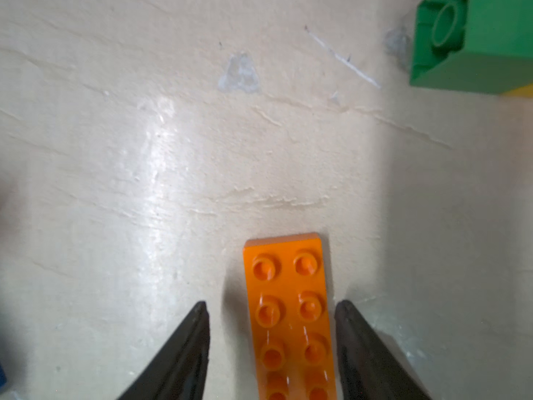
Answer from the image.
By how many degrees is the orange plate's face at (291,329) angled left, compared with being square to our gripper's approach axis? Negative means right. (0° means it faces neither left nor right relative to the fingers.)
-1

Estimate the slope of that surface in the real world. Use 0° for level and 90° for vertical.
3°

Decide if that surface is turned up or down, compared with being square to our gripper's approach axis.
up

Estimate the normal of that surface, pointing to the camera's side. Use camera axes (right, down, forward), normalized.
x=-0.02, y=0.07, z=-1.00

